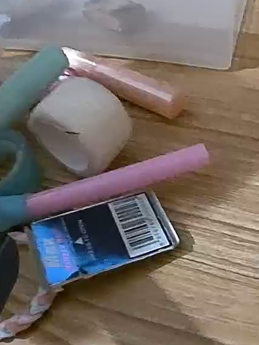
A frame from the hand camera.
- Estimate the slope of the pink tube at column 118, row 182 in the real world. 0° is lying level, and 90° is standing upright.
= 1°.
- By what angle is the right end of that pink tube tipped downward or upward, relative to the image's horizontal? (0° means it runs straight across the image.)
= Up by 17°.
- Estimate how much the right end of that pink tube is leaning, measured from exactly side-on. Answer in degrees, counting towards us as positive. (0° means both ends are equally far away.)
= 2
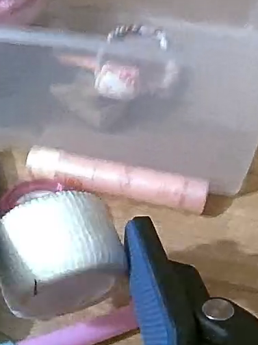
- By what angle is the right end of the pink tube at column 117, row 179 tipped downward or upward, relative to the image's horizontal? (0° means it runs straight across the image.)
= Down by 13°.
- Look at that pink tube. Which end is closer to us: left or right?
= Right.
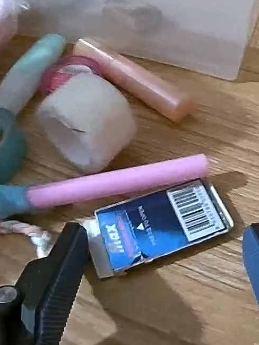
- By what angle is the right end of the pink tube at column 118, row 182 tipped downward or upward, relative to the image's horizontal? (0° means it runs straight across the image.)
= Up by 11°.
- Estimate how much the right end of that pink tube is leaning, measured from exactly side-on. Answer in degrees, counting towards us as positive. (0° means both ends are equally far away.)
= 3
